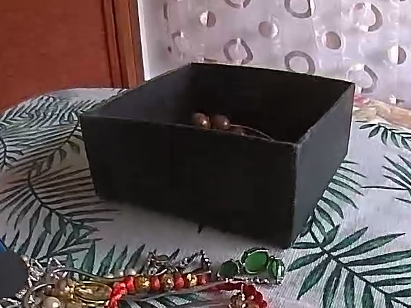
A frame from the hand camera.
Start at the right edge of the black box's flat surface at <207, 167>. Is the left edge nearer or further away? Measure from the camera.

Further away

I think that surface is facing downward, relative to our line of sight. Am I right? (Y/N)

Y

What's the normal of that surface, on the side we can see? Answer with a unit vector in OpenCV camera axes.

x=-0.48, y=0.39, z=-0.78

